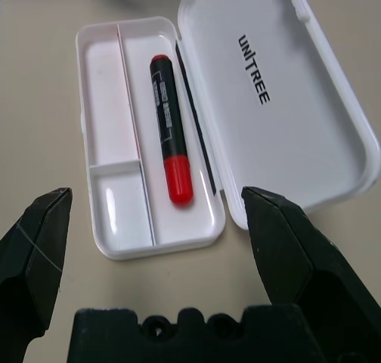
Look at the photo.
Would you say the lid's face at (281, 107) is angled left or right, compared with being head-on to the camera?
left
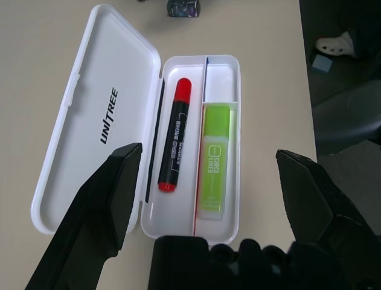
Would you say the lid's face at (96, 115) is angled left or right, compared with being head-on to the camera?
right
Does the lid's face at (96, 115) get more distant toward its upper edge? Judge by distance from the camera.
yes
